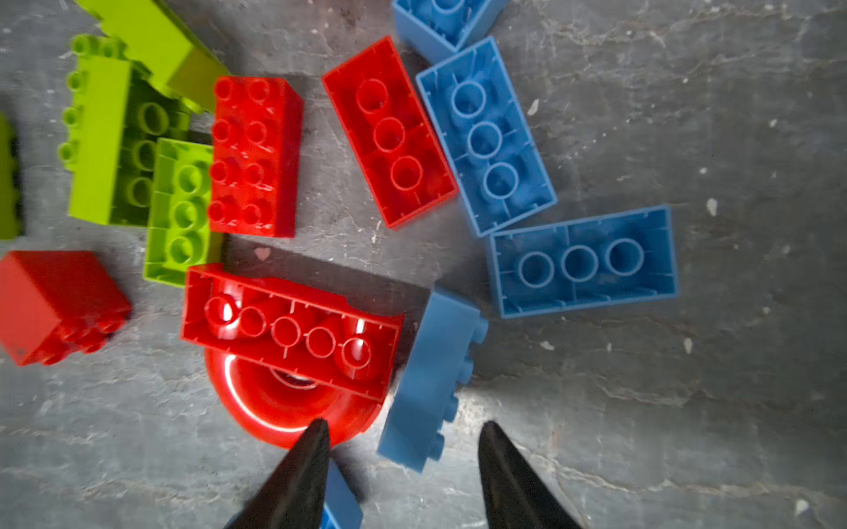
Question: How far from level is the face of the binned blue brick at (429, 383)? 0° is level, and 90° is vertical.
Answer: 1 degree

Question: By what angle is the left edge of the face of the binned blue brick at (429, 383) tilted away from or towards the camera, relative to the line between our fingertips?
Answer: Away from the camera by 7 degrees

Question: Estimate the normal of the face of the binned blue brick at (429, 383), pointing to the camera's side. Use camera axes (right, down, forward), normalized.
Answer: (-0.05, 0.04, -1.00)

